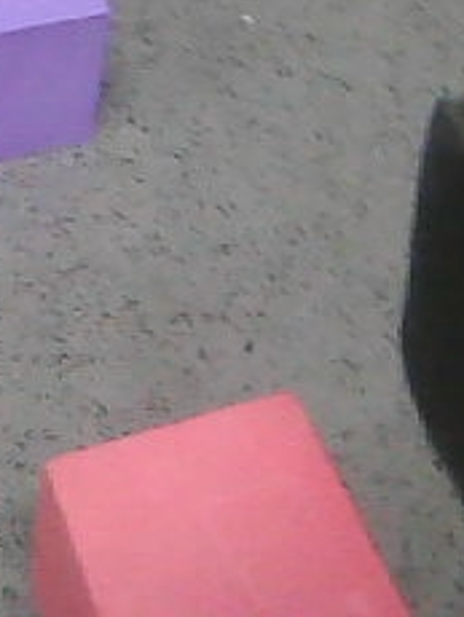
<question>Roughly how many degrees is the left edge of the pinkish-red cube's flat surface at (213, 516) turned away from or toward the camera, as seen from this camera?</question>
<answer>toward by 10°</answer>
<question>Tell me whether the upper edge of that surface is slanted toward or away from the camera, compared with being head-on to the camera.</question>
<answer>away</answer>
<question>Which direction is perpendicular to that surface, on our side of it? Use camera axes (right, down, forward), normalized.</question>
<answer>x=0.16, y=-0.53, z=-0.83</answer>
